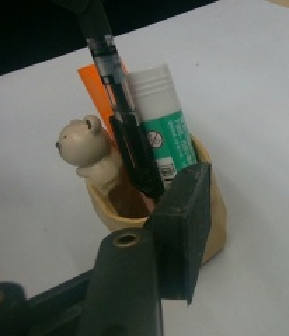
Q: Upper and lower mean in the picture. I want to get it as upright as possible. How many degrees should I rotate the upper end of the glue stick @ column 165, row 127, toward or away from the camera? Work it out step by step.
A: Ends: upper column 146, row 68; lower column 183, row 182
Axis, lower to upper (right, down, forward): x=-0.31, y=-0.93, z=-0.20
Up: x=-0.31, y=-0.69, z=-0.66
Result: turn it 30° toward the camera
